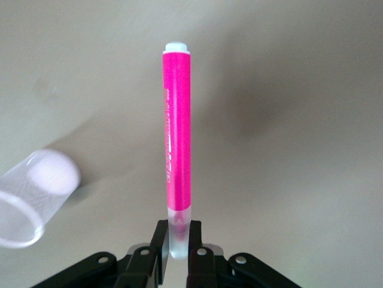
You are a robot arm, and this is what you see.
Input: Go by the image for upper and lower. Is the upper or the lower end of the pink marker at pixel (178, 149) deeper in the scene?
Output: the lower end
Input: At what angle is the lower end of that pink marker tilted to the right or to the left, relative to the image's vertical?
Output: 1 degree to the right
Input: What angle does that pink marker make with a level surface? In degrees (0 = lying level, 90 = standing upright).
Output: 15 degrees
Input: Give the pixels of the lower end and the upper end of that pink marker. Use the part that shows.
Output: (180, 258) and (176, 42)
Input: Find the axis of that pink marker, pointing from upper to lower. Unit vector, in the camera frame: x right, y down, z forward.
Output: x=0.00, y=0.97, z=0.26
